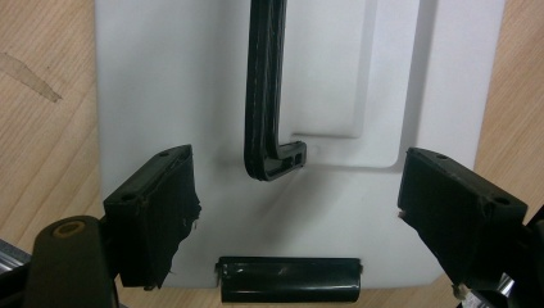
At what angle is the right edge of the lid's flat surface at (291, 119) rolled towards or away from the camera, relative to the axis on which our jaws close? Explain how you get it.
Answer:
Normal (right, down, forward): x=0.12, y=0.13, z=-0.98
Line between the fingertips: x=1.00, y=0.00, z=0.00
Result: 7° away.
